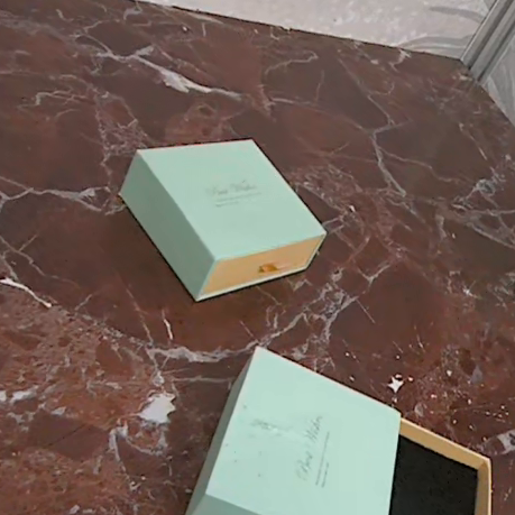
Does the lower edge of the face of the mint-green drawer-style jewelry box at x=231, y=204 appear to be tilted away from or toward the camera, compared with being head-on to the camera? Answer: Toward
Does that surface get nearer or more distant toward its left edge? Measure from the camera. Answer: Nearer
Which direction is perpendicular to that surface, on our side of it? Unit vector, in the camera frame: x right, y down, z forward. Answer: (0.38, -0.67, -0.64)
